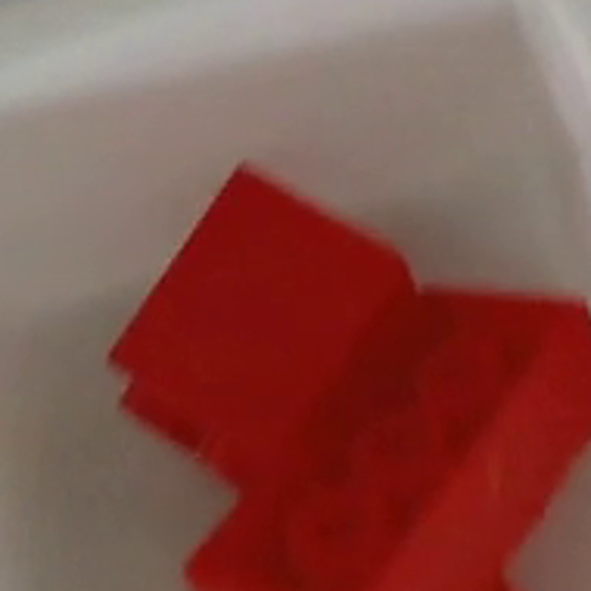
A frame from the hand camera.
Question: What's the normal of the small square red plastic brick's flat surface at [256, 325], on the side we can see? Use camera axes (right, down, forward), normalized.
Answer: [-0.21, -0.26, -0.94]

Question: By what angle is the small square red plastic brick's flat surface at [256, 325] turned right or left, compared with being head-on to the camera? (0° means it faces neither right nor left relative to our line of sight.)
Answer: 14° left

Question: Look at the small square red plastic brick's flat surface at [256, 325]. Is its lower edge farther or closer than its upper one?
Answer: closer

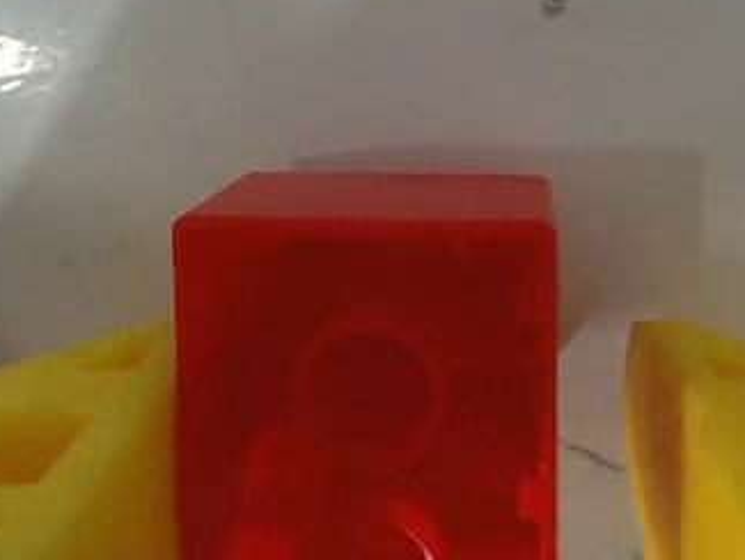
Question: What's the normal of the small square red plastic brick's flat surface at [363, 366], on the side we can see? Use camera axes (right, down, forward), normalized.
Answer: [-0.12, 0.32, -0.94]

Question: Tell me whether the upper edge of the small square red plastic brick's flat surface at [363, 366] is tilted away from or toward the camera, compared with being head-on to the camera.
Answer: toward

